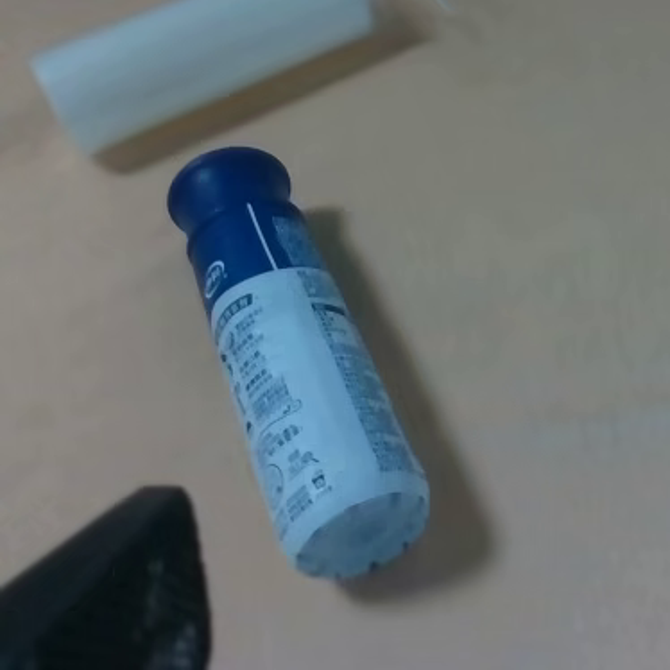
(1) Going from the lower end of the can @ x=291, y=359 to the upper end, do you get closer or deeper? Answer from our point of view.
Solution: deeper
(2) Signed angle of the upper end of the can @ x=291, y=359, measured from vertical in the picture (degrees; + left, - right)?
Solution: 21
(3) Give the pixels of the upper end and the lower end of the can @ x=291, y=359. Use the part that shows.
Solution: x=212, y=151 and x=369, y=569
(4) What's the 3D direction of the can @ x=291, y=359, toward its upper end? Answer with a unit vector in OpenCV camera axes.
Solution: [-0.30, -0.73, 0.61]
